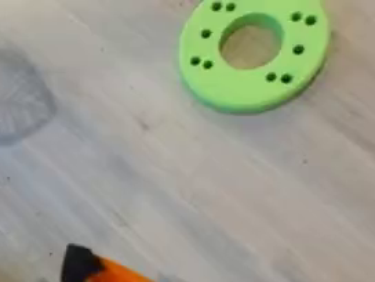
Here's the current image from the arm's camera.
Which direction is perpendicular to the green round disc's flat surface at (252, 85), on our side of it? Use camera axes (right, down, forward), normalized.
(-0.03, -0.17, -0.99)

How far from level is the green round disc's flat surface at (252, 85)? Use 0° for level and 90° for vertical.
2°

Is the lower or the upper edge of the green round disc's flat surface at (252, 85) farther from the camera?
upper

